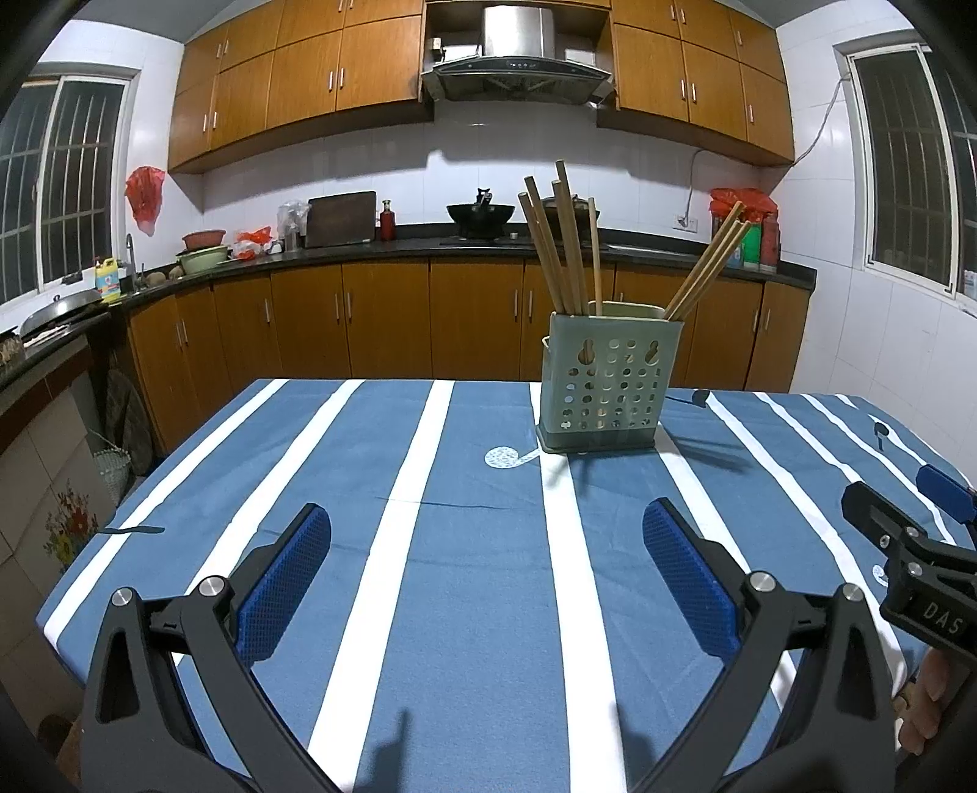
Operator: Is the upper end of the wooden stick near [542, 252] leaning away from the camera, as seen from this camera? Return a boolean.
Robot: false
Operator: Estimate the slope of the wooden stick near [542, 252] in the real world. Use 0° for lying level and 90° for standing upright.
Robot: 61°
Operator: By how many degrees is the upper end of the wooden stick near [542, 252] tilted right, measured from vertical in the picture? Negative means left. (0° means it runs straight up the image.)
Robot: -18
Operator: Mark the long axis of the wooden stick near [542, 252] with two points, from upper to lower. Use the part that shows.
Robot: [521, 192] and [561, 313]
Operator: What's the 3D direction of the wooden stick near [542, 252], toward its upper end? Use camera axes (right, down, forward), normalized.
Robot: (-0.34, -0.66, -0.67)
